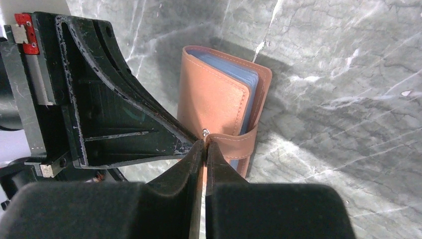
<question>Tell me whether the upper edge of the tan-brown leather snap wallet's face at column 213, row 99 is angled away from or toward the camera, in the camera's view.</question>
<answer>Toward.</answer>
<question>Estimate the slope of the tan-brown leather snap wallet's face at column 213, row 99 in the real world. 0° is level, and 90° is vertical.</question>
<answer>3 degrees.</answer>
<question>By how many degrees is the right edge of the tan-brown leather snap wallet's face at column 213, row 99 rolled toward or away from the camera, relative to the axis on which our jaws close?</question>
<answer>41 degrees toward.</answer>
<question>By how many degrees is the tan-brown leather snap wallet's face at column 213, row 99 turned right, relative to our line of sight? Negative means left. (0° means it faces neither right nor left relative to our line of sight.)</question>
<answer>-43</answer>
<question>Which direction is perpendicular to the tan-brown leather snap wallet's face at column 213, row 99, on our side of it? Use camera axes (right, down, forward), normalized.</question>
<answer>[-0.68, 0.28, -0.68]</answer>
